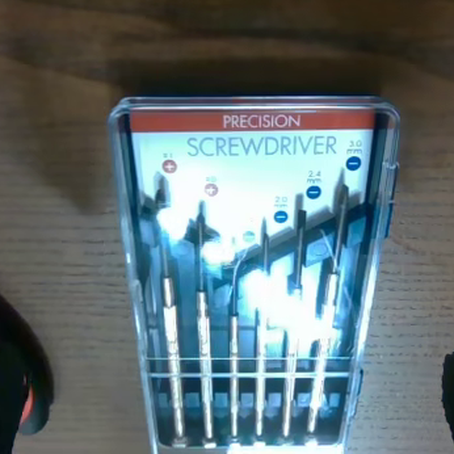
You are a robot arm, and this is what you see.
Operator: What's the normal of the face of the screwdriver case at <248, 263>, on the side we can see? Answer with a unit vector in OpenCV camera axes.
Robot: (-0.02, 0.41, -0.91)
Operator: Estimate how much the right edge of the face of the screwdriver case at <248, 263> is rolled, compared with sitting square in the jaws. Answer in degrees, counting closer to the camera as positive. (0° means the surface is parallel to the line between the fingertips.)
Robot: 0
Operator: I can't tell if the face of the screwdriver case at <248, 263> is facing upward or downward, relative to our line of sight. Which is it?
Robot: Downward
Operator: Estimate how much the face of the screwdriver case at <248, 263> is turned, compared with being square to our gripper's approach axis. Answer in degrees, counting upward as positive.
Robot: 3
